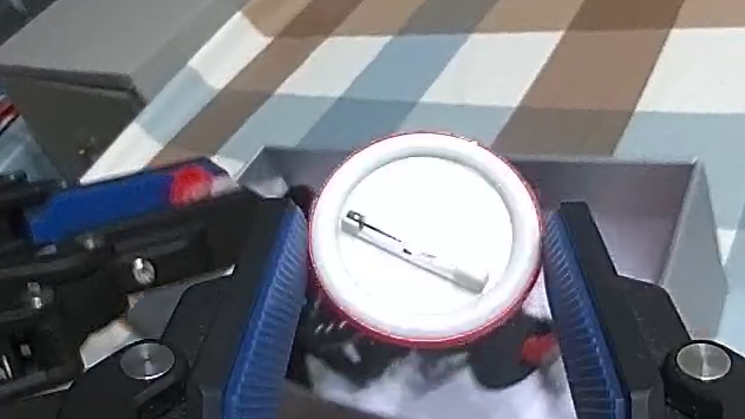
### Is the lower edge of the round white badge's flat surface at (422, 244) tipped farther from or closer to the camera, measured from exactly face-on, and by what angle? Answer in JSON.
{"direction": "closer", "degrees": 19}

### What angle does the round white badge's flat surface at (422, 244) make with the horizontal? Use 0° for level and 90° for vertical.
37°.

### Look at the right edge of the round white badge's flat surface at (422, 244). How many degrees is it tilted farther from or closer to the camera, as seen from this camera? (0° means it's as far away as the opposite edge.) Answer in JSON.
{"direction": "farther", "degrees": 3}

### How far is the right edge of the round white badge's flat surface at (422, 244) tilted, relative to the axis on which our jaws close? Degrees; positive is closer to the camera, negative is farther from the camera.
-4

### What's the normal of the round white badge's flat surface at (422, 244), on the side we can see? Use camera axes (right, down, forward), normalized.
x=0.00, y=-0.36, z=-0.93

